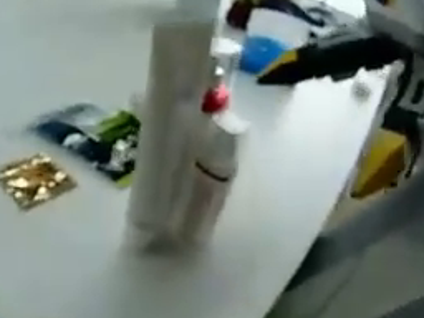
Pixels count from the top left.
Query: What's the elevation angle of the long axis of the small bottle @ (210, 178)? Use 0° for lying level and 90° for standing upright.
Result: 86 degrees
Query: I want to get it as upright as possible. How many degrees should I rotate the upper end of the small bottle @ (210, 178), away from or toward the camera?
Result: turn it toward the camera by 2 degrees
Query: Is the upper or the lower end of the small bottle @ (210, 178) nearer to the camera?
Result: upper
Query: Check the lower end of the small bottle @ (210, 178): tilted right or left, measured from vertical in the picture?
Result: left
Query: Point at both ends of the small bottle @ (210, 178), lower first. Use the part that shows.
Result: (190, 245) and (227, 110)
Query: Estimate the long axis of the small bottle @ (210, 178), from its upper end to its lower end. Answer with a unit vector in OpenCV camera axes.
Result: x=-0.23, y=0.83, z=0.51
